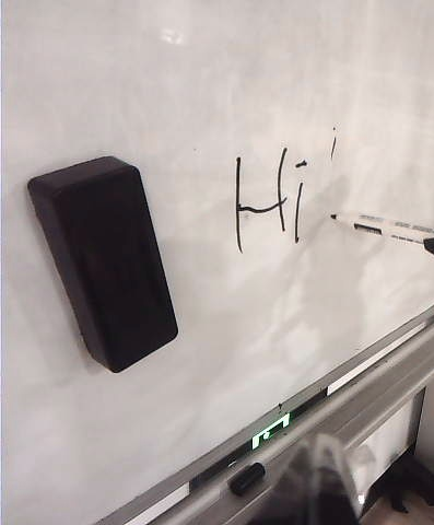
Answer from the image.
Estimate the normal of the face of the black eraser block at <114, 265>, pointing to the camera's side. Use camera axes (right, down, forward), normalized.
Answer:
(0.60, 0.34, -0.72)
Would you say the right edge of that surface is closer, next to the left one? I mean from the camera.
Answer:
no
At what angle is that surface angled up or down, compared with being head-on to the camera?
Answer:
down by 23 degrees
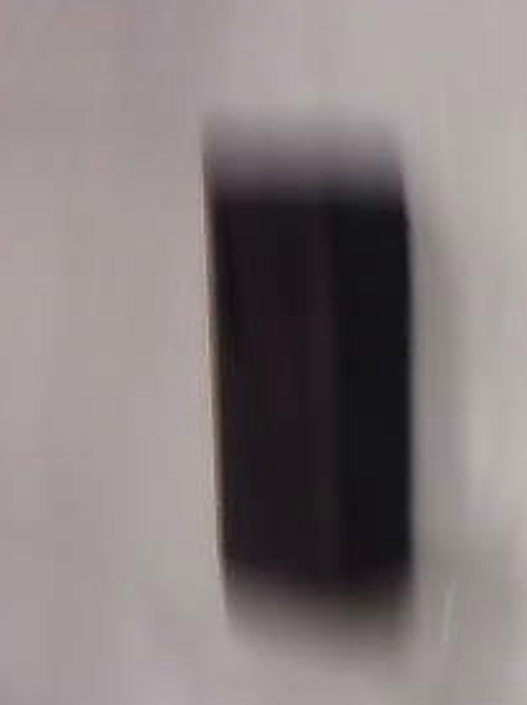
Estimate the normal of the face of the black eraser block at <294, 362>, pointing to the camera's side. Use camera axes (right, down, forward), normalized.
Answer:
(-0.74, 0.08, -0.67)
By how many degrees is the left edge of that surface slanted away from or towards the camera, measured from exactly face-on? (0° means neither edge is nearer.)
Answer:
away by 46 degrees
